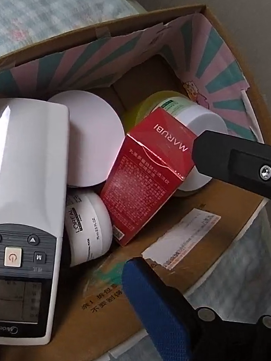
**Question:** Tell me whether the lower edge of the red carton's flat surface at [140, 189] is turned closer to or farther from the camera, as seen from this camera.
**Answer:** farther

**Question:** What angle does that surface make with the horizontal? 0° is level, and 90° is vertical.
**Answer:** 70 degrees

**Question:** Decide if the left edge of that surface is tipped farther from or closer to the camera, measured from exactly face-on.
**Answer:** farther

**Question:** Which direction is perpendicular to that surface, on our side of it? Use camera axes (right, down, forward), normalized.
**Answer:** (-0.44, 0.52, -0.73)

